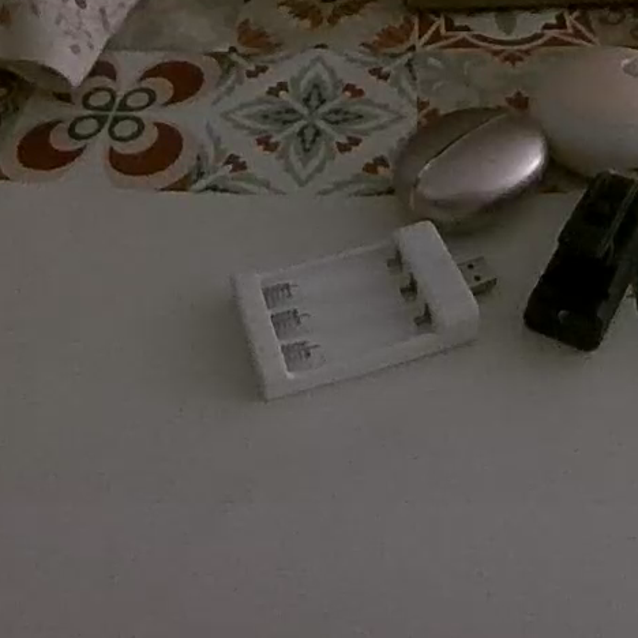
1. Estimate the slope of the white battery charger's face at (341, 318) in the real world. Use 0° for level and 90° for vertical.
5°
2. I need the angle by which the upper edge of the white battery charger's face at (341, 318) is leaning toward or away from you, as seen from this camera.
Away from me by 34°
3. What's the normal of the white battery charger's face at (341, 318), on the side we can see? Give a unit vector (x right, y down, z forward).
(0.01, -0.55, -0.83)
